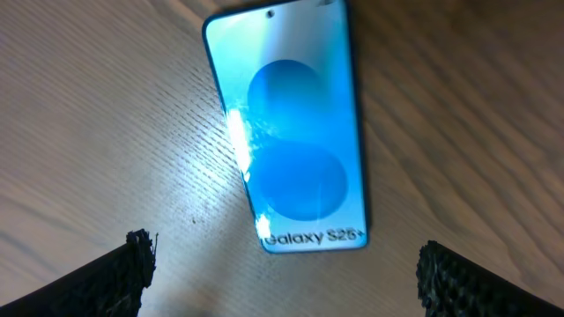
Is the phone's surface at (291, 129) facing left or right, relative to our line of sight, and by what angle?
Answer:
6 degrees left.
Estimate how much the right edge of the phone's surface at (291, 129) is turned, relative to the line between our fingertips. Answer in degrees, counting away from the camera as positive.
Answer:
-6
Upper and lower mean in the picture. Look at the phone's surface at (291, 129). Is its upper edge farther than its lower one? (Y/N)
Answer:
N
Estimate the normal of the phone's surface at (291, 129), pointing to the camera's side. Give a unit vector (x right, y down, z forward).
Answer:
x=-0.12, y=0.41, z=-0.90
